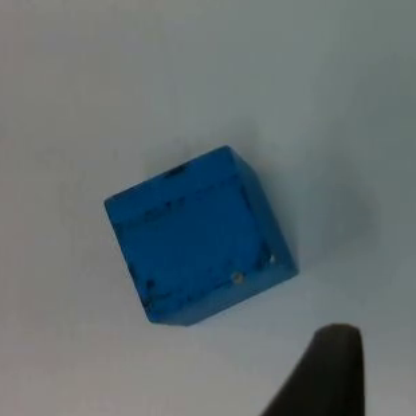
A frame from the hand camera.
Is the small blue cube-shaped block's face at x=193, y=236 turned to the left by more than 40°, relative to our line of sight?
Nope.
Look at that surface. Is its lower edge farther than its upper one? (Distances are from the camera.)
Nope.
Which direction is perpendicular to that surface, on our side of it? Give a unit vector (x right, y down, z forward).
[-0.28, -0.19, -0.94]
